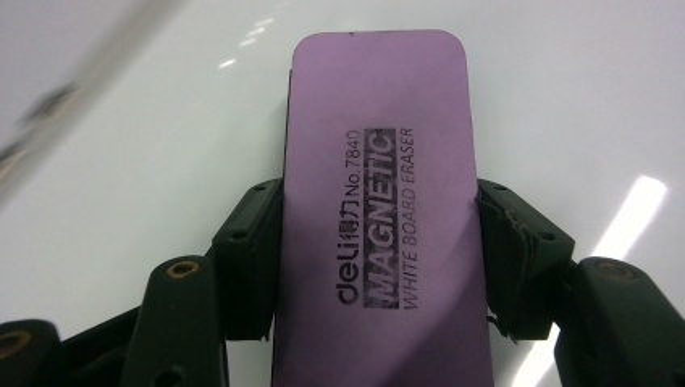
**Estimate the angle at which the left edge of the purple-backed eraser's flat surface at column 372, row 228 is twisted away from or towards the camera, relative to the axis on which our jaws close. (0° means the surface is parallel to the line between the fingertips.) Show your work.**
Normal (right, down, forward): x=-0.06, y=-0.27, z=-0.96
Line between the fingertips: x=1.00, y=0.00, z=0.00
Result: 3° away from the camera

